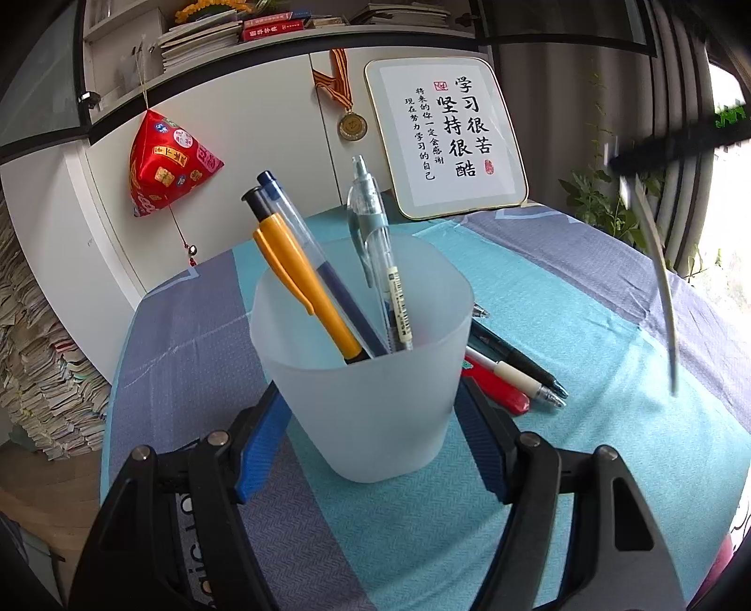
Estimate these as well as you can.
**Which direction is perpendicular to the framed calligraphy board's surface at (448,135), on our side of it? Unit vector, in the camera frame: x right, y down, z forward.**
x=0.08, y=0.22, z=-0.97

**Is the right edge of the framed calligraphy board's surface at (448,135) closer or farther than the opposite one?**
farther

